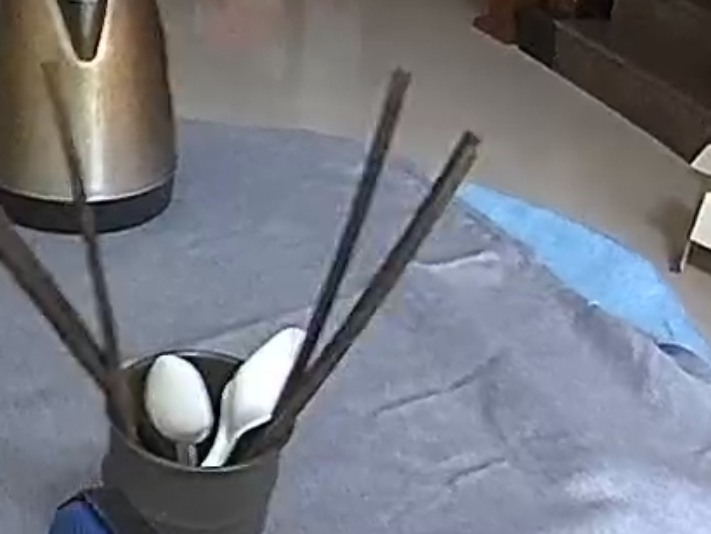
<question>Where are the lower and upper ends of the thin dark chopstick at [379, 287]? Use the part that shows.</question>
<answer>[273, 432] and [475, 134]</answer>
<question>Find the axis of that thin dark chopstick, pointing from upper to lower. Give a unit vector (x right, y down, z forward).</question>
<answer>[-0.57, 0.79, 0.23]</answer>
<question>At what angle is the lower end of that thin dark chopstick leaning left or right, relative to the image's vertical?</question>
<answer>34° left.</answer>
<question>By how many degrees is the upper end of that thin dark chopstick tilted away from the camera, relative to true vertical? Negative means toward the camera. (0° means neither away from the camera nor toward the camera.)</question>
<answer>14</answer>
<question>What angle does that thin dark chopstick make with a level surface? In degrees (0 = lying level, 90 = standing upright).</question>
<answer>62°.</answer>
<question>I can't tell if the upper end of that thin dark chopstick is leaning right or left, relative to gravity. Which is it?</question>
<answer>Right.</answer>
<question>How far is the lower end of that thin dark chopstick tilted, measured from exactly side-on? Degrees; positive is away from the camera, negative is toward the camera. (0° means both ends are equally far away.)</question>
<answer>14</answer>
